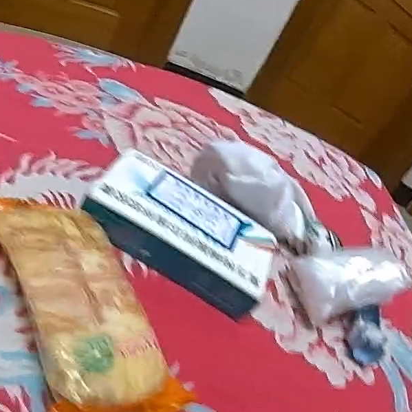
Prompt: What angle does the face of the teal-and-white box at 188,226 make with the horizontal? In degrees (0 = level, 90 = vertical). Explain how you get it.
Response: Normal (right, down, forward): x=0.46, y=-0.68, z=-0.57
Up: x=0.45, y=-0.70, z=-0.56
Result: 1 deg

